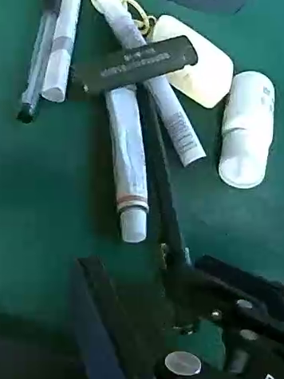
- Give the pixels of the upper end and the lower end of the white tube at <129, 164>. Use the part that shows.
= <119, 87> and <137, 242>
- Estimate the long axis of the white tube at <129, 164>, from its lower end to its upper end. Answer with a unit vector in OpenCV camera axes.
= (-0.11, -0.87, 0.48)
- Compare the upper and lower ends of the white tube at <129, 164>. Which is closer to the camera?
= the lower end
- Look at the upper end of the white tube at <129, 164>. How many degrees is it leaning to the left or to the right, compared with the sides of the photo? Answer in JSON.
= {"direction": "left", "degrees": 7}
